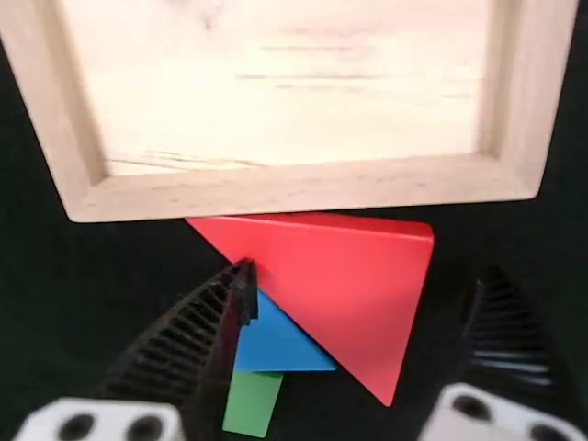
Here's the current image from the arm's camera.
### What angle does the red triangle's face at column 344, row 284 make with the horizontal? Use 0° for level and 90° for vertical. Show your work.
Normal (right, down, forward): [-0.06, 0.50, -0.87]
Up: [-0.03, 0.52, -0.86]
Result: 2 degrees.

